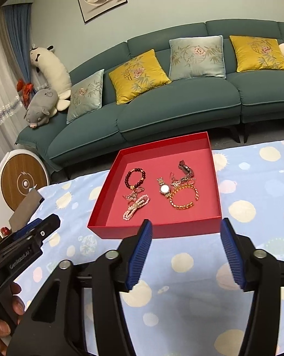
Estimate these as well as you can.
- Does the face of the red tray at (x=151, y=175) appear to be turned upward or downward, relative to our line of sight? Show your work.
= Normal (right, down, forward): (-0.38, -0.70, -0.61)
Result: Up
